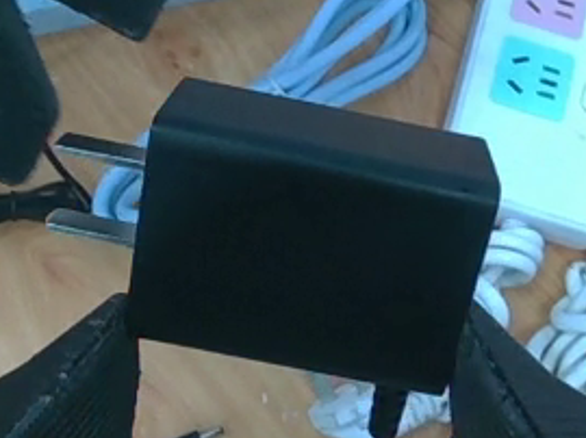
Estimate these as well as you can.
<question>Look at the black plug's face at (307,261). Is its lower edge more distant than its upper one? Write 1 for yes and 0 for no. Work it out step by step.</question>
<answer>Normal (right, down, forward): [-0.09, 0.34, -0.94]
Result: 1</answer>
